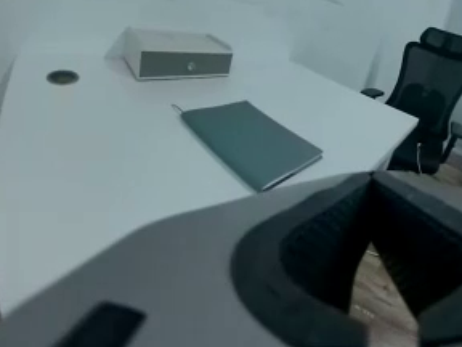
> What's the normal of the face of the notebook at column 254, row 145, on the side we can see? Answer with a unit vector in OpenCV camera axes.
(0.07, -0.74, -0.66)
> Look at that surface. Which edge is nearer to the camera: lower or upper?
The lower edge.
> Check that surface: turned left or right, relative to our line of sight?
Right.
